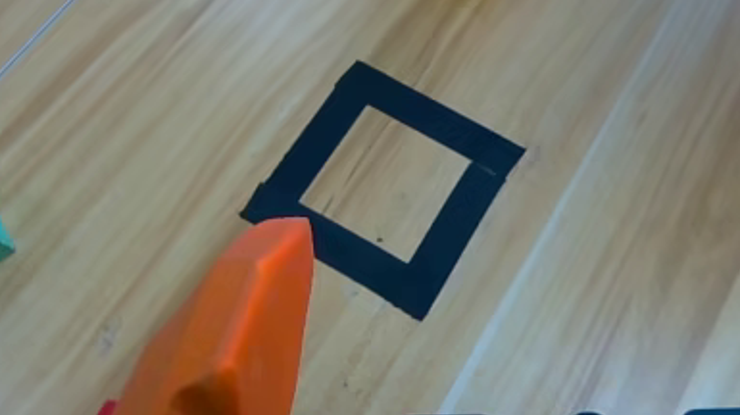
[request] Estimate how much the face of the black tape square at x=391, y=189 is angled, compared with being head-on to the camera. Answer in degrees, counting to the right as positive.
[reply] -5
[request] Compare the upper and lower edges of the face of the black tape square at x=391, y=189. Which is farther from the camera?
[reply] Upper.
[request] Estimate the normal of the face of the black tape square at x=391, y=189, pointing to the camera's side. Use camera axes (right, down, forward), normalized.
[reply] (-0.11, -0.37, -0.92)
